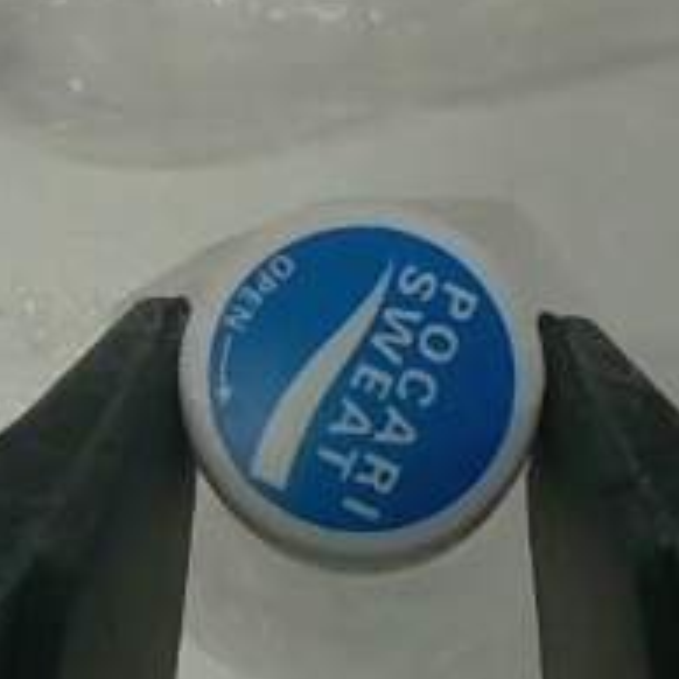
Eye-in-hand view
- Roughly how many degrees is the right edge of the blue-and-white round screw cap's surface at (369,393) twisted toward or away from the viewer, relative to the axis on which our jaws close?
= 1 deg away from the viewer.
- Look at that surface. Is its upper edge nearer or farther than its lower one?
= Farther.
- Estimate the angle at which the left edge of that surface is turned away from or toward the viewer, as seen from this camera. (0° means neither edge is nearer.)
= 0 deg.
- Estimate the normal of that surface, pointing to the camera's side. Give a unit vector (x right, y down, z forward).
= [-0.01, -0.23, -0.97]
